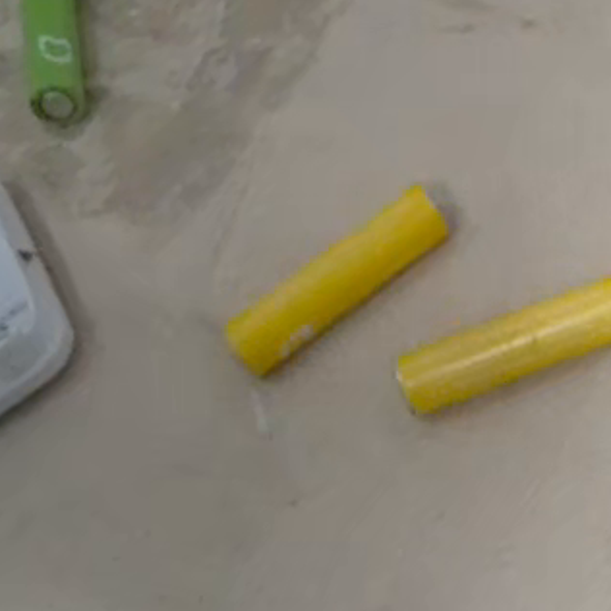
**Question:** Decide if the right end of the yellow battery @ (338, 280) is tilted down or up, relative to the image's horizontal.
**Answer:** up

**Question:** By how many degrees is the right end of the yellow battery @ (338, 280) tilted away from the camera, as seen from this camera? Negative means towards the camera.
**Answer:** -2

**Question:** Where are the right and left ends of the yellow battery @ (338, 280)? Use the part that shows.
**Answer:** (437, 205) and (237, 357)

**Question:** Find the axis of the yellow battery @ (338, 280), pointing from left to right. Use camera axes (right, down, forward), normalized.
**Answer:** (0.80, -0.60, -0.06)

